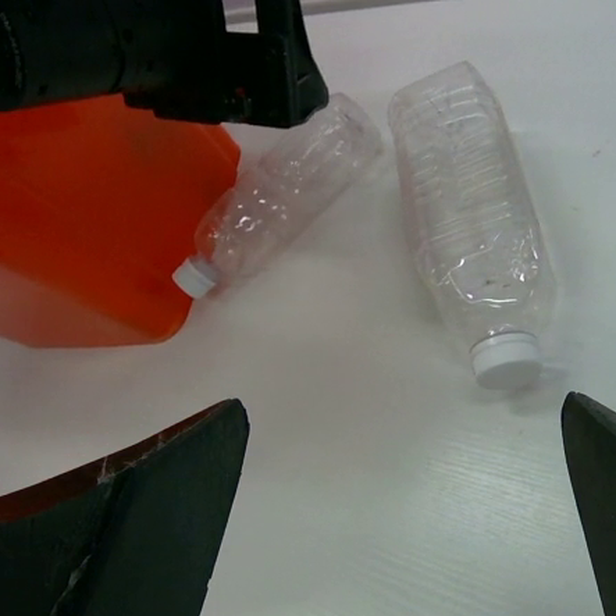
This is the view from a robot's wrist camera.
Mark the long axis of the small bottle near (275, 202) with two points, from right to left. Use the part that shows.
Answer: (367, 115) and (184, 290)
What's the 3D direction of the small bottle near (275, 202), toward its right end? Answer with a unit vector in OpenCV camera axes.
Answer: (0.71, -0.69, -0.13)
